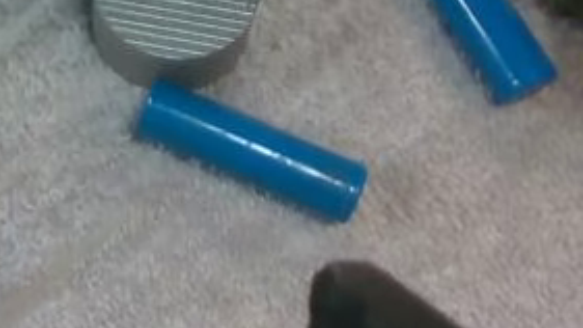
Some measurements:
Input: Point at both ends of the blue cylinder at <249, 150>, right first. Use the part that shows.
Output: <360, 198> and <145, 105>
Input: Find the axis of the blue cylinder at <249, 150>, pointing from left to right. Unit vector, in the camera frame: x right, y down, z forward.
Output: (0.92, 0.39, 0.08)
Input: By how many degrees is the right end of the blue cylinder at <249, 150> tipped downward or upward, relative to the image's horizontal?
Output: down by 23°
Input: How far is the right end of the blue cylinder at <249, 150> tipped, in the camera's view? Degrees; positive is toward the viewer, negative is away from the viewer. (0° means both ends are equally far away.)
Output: -3
